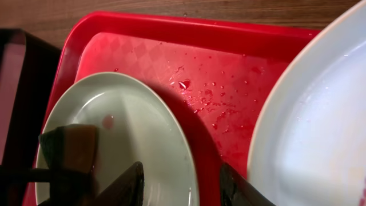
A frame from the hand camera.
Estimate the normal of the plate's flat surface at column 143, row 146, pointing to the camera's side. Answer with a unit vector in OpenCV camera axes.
x=-0.46, y=-0.07, z=-0.89
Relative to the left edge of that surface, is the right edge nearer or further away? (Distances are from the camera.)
Nearer.
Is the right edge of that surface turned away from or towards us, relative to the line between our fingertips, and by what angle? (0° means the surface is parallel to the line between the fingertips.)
27 degrees towards.
